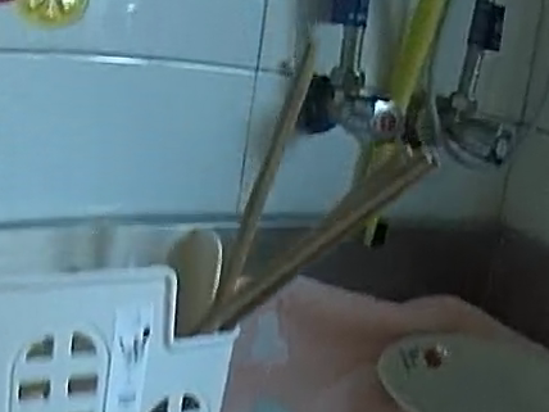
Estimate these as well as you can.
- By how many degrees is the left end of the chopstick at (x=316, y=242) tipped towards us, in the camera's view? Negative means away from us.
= -6
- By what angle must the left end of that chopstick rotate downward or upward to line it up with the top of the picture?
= Turn it 39 deg up
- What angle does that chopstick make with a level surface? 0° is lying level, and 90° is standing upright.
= 52 deg
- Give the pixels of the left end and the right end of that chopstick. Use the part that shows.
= (x=203, y=335) and (x=429, y=151)
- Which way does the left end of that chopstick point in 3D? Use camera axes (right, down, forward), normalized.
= x=-0.75, y=0.65, z=0.11
